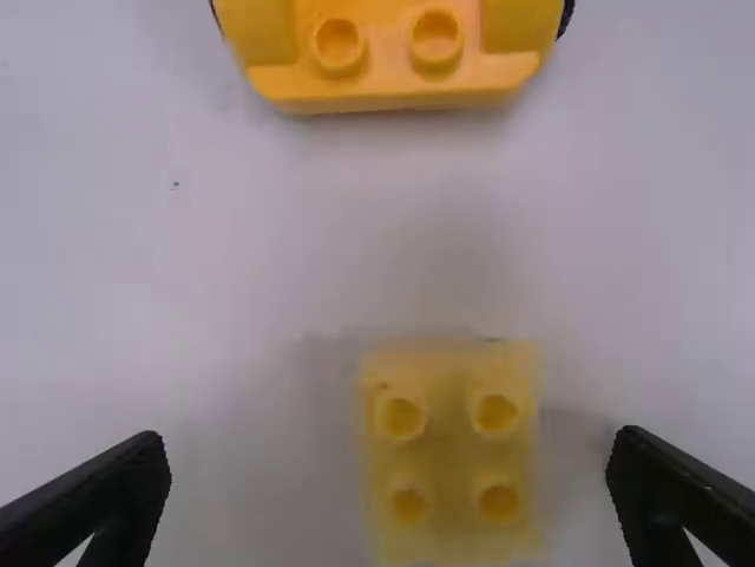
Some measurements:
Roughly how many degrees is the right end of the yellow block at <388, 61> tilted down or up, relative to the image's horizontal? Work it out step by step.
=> Ends: right <554, 65>; left <221, 58>
Result: 1° down
